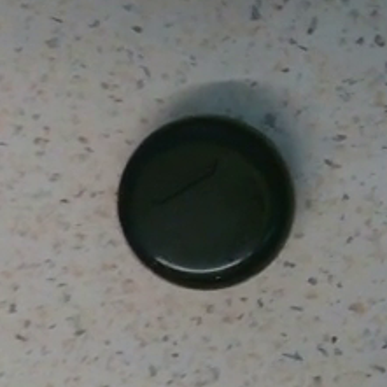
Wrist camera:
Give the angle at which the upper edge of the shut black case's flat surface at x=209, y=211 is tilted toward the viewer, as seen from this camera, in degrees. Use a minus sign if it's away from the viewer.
3
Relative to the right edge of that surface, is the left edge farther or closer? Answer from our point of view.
Farther
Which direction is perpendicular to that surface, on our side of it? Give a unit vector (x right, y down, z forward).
[-0.18, 0.02, -0.98]
